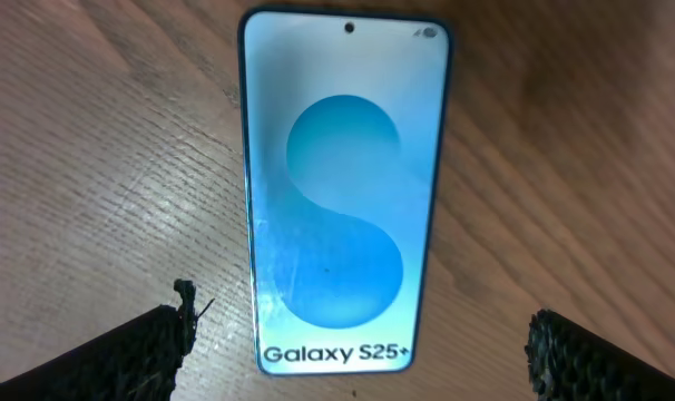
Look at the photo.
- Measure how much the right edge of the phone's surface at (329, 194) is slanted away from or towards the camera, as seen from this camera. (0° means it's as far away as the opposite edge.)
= Away by 2 deg.
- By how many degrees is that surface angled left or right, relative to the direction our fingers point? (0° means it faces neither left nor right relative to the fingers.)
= Right by 7 deg.
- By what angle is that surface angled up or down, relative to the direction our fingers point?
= Up by 7 deg.
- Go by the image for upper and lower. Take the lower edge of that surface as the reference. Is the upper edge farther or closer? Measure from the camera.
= Closer.
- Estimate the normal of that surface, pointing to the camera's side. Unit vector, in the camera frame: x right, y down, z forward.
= [0.06, 0.33, -0.94]
